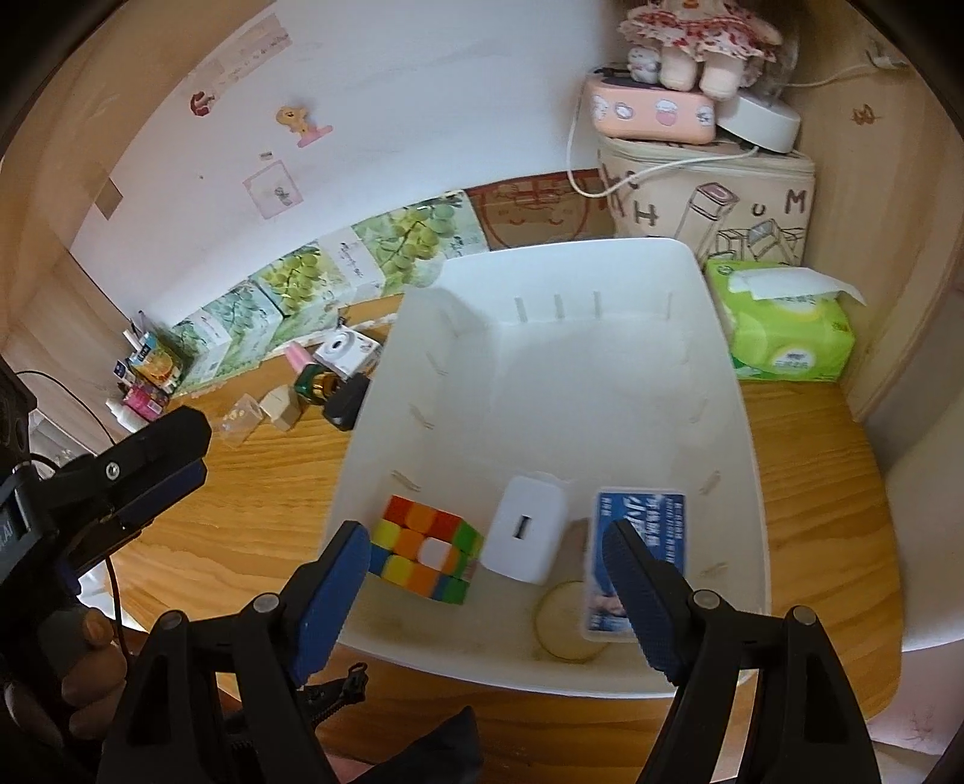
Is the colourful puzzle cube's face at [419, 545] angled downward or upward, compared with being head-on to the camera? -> upward
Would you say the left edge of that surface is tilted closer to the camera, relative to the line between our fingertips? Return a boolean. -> false
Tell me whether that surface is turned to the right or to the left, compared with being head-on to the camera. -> to the left
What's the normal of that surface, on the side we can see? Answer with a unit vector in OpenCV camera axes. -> [-0.27, -0.58, -0.77]
